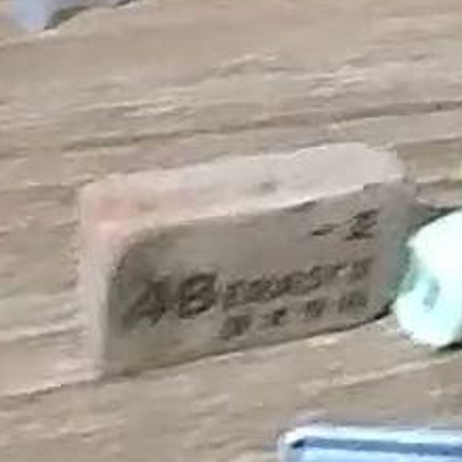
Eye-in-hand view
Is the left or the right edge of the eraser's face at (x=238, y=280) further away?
right

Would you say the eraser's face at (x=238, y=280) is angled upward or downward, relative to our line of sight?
down

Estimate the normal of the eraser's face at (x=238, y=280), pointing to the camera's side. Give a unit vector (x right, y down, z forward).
x=0.33, y=0.62, z=-0.71

